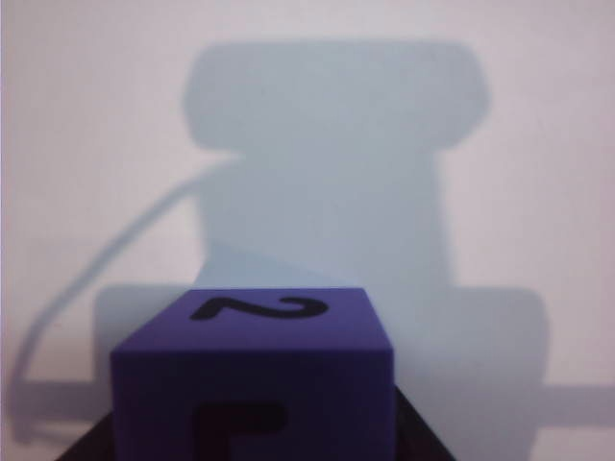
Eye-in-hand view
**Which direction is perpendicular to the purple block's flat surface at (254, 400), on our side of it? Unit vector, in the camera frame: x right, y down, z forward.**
[0.02, 0.03, -1.00]

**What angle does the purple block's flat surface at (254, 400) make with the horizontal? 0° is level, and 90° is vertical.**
4°

